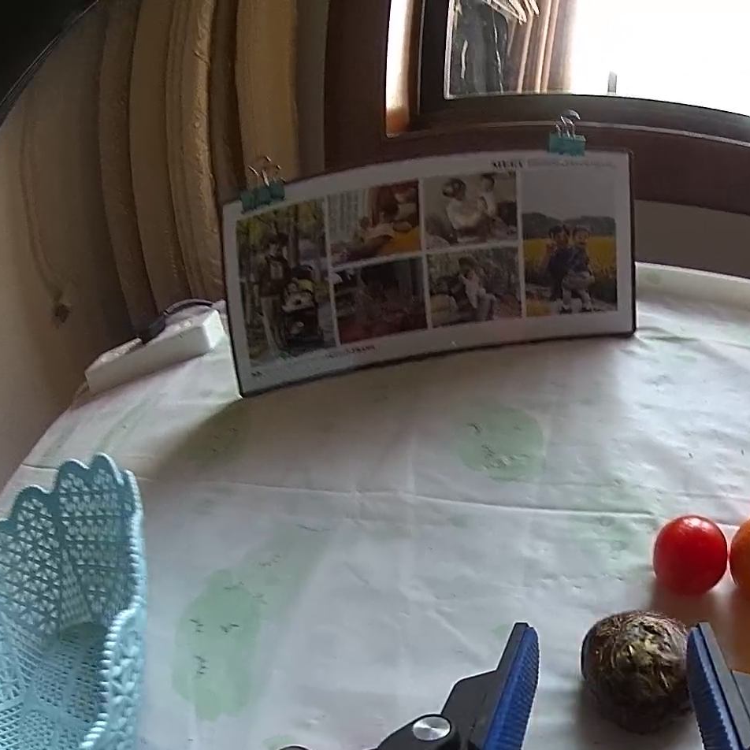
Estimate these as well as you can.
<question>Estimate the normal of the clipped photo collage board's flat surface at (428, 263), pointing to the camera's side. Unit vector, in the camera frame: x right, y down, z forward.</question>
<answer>[-0.12, 0.16, -0.98]</answer>
